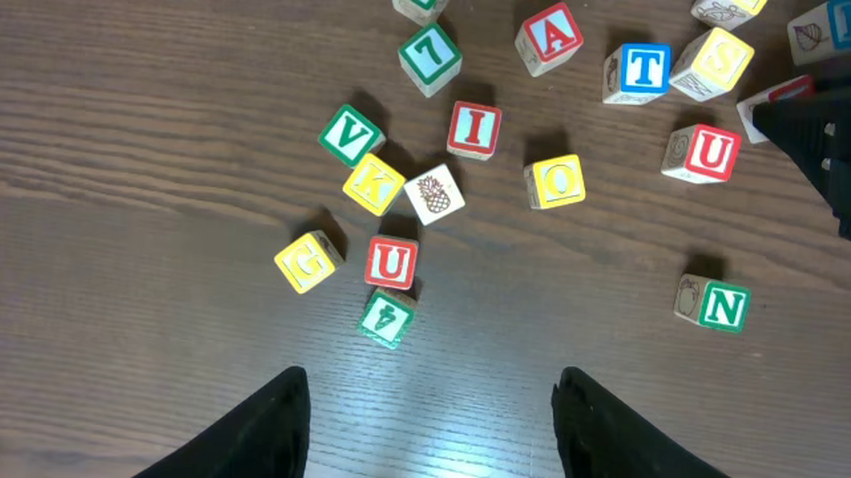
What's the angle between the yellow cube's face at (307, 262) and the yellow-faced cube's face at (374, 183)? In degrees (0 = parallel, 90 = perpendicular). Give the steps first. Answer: Normal (right, down, forward): x=-0.01, y=0.10, z=-0.99
Other normal: x=0.00, y=0.09, z=-1.00
Result: 1°
